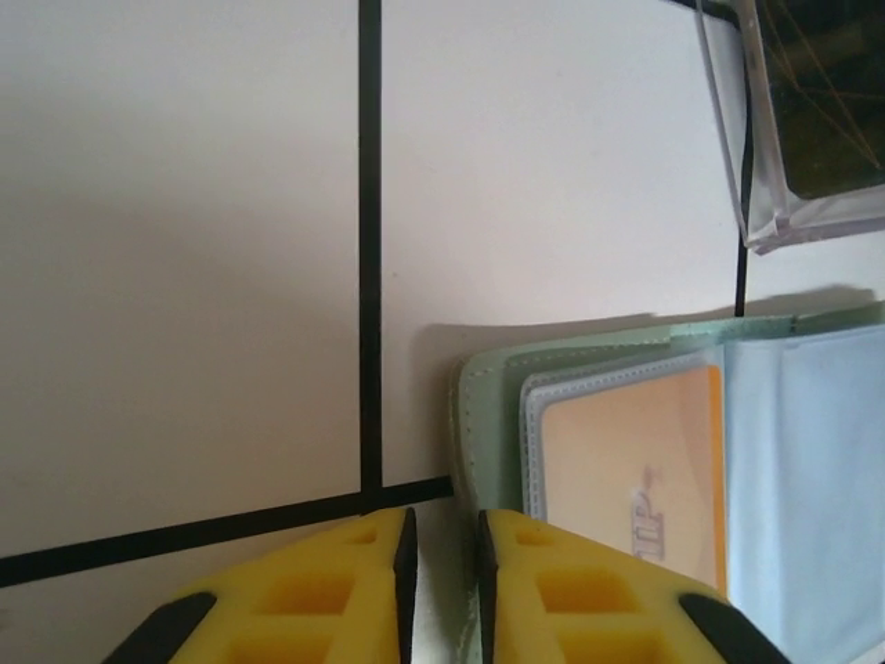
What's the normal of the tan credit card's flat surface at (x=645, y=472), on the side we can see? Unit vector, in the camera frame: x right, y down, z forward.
(0.48, 0.01, -0.88)
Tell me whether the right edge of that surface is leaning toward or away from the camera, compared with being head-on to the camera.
Away from the camera
